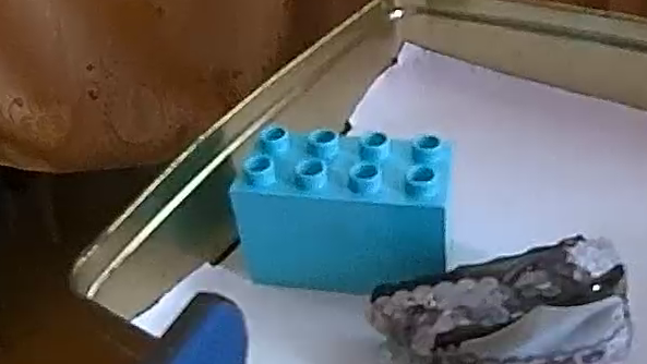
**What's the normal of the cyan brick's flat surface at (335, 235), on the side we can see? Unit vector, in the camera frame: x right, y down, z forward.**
[-0.25, 0.59, -0.77]

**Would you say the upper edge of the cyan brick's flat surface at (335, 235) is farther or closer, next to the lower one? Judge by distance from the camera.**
closer

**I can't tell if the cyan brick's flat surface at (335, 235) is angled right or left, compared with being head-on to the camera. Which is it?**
left

